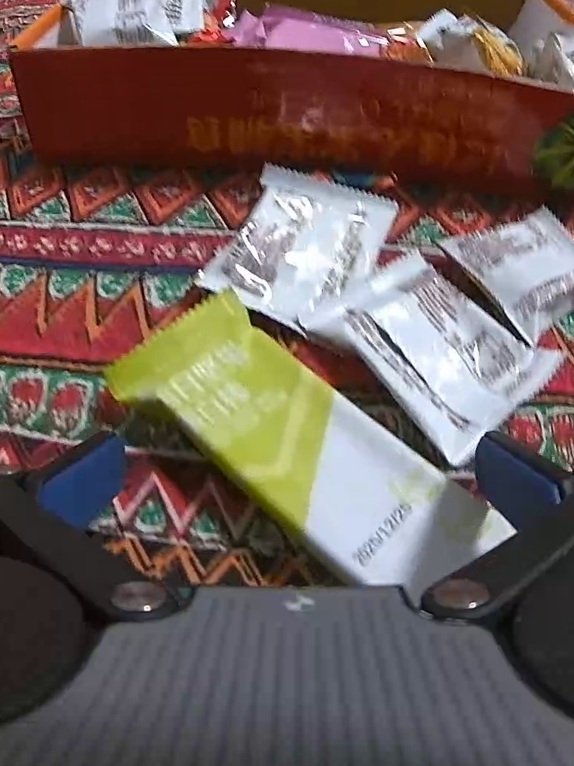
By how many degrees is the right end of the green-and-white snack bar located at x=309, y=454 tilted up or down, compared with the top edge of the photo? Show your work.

Ends: right x=474, y=584; left x=151, y=315
Result: 40° down

